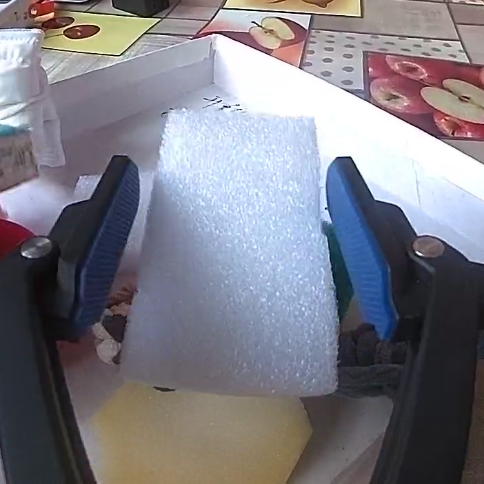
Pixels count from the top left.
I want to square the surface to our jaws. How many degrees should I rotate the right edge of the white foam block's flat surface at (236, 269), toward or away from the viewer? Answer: turn it away from the viewer by 1 degree
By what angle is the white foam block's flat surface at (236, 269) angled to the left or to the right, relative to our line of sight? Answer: 0 degrees
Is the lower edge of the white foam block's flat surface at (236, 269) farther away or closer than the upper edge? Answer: closer
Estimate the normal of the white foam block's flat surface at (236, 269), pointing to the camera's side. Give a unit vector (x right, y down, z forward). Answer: [0.01, -0.39, -0.92]
